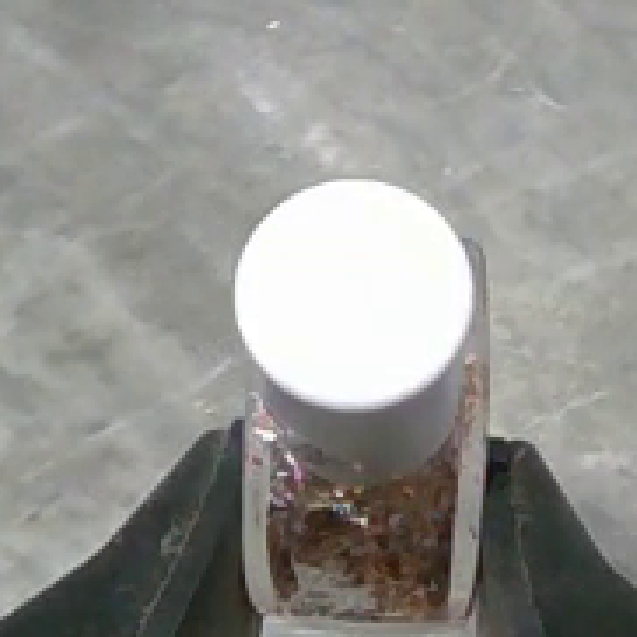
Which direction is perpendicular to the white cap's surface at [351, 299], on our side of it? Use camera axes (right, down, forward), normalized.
x=-0.09, y=-0.03, z=-1.00
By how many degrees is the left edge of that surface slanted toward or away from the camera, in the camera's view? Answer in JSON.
{"direction": "away", "degrees": 4}
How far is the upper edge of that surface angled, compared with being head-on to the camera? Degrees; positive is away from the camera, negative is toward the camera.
3
